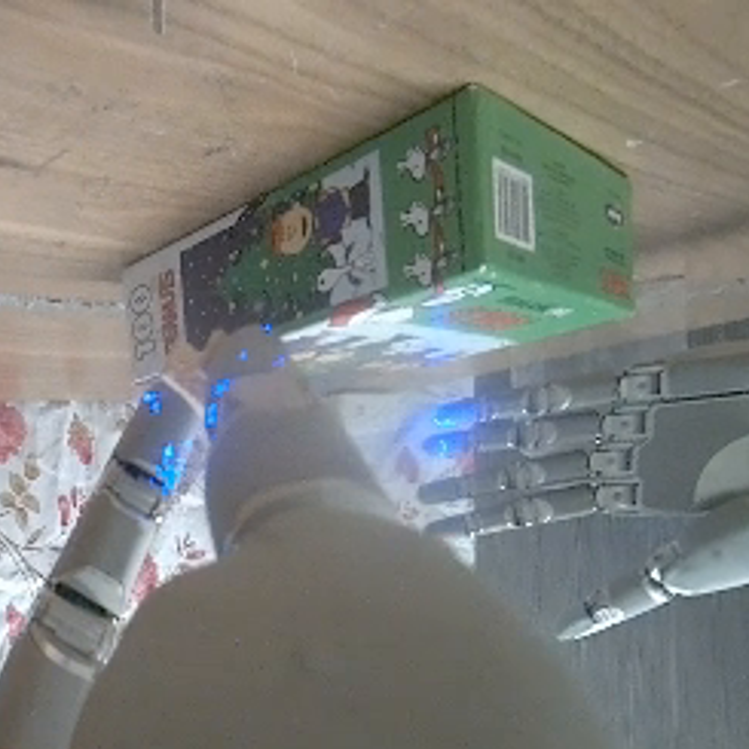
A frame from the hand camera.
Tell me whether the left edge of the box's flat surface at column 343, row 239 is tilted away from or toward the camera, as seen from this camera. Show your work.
Normal (right, down, forward): [-0.46, -0.05, -0.89]
Result: away

